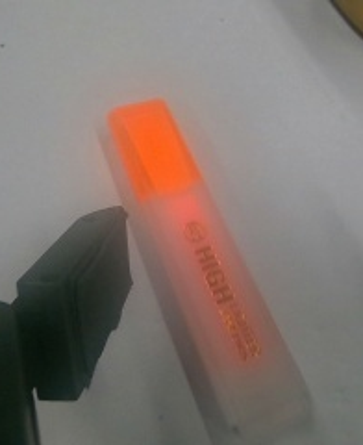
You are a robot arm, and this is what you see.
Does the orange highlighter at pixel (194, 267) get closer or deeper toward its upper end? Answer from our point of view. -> Deeper.
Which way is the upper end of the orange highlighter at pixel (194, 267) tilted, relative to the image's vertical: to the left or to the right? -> Left.
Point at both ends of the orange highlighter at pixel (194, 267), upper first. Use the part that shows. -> (129, 103) and (264, 442)
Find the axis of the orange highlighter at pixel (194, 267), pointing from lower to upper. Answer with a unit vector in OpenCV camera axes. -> (-0.35, -0.87, 0.36)
